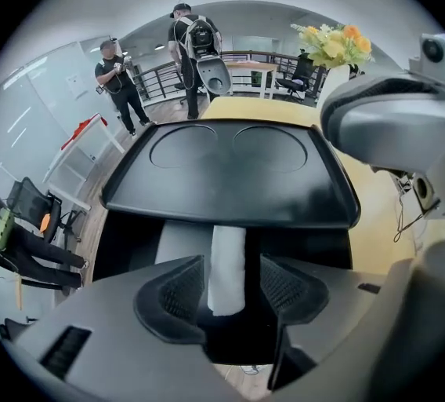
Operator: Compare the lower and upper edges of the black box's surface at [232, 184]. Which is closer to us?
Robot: the lower edge
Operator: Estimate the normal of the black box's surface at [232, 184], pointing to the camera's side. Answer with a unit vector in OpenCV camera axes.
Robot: [-0.08, -0.45, -0.89]
